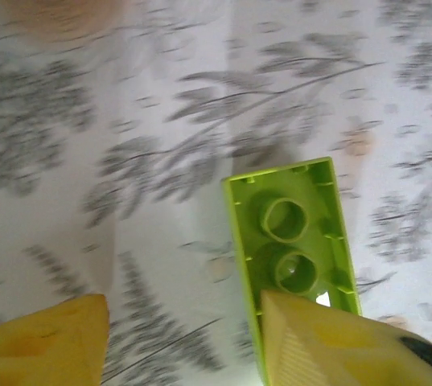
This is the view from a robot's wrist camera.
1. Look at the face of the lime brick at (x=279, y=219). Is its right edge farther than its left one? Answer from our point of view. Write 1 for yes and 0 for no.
1
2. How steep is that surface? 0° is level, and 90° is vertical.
3°.
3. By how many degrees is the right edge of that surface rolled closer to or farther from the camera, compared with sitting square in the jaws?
Farther by 5°.
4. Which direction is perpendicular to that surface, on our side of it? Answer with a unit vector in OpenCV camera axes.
(0.19, -0.05, -0.98)
